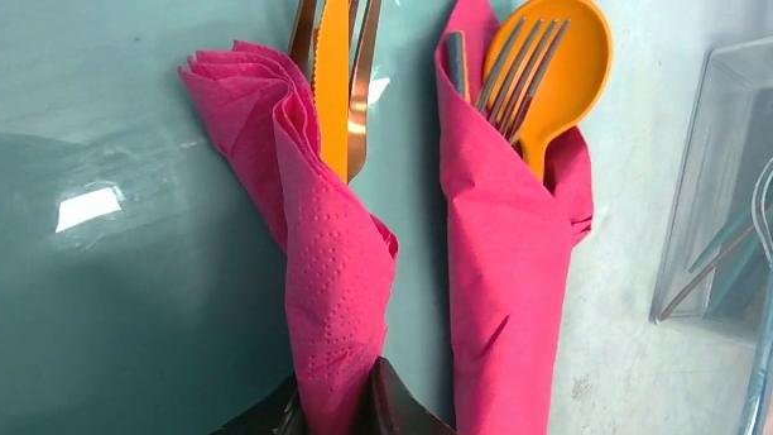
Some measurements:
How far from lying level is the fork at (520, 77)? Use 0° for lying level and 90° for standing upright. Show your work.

Ends: lower (491, 135); upper (553, 12)
Axis, upper to lower (right, down, forward): (-0.43, 0.90, 0.05)
Up: (0.62, 0.07, -0.78)
Result: 14°

